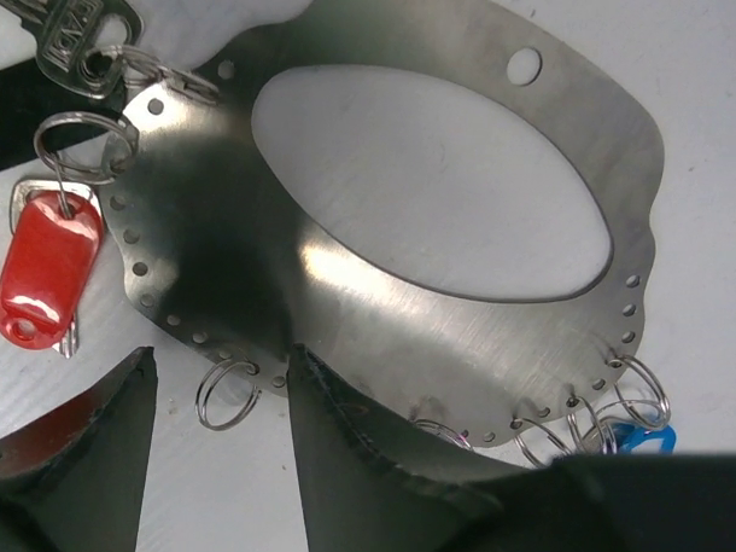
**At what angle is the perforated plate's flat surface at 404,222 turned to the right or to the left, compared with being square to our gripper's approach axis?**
3° right.

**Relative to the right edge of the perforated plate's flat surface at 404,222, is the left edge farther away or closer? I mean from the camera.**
Closer.

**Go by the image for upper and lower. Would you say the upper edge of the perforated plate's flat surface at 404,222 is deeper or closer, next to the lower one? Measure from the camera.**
Closer.

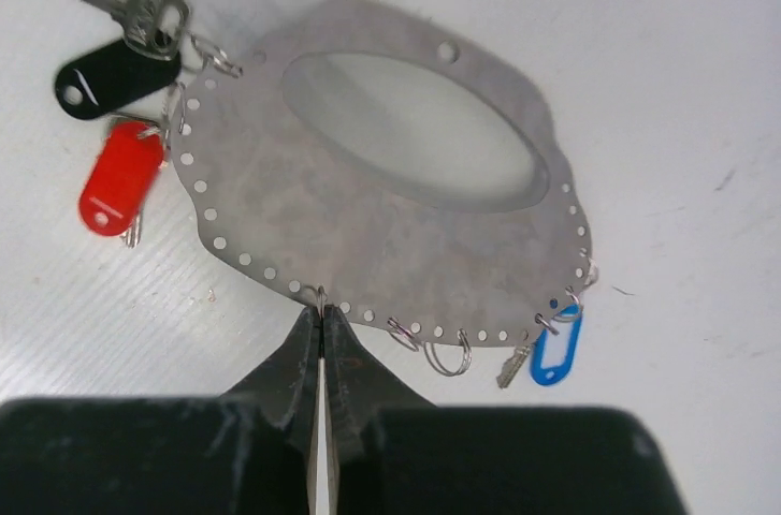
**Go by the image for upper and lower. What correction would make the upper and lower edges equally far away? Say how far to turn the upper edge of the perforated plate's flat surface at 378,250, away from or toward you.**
Turn it 3° away from me.

